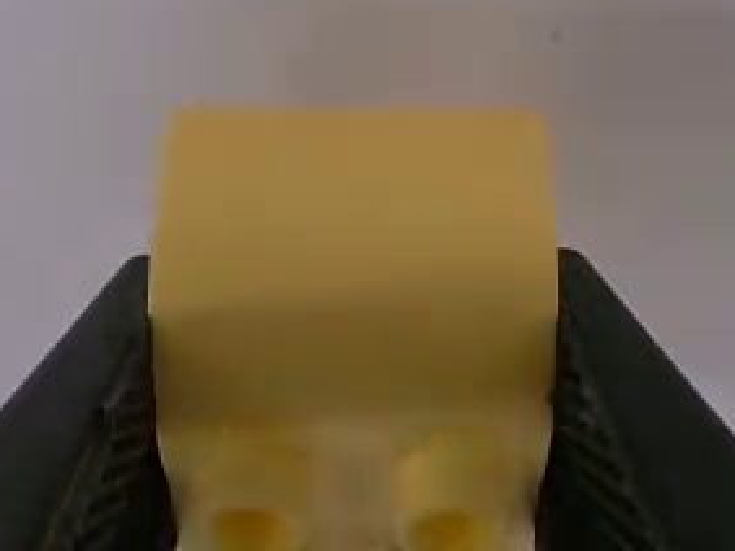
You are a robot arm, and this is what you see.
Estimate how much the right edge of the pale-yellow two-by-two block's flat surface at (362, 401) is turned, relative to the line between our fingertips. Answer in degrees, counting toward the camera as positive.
-3

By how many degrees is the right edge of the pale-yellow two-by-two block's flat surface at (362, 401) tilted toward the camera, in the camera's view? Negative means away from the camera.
-3

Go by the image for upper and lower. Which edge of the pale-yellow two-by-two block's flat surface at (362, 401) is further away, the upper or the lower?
the lower edge

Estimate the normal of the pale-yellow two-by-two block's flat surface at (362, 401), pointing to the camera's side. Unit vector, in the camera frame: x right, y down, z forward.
(0.05, 0.39, -0.92)

